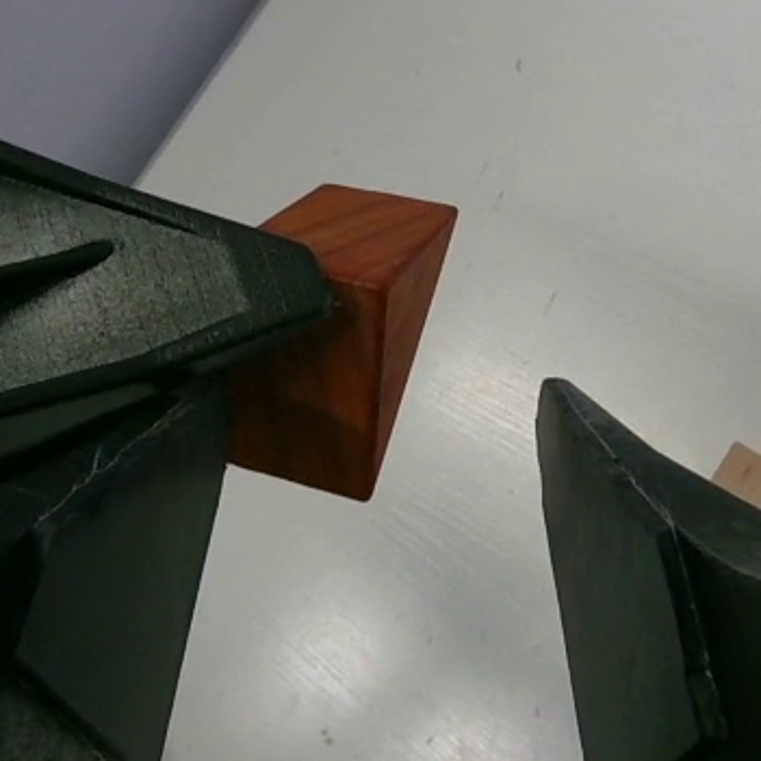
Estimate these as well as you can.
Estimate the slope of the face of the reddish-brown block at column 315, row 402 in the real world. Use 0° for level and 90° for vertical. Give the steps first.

Normal (right, down, forward): (-0.24, 0.43, -0.87)
Up: (-0.38, -0.29, -0.88)
Result: 42 deg.

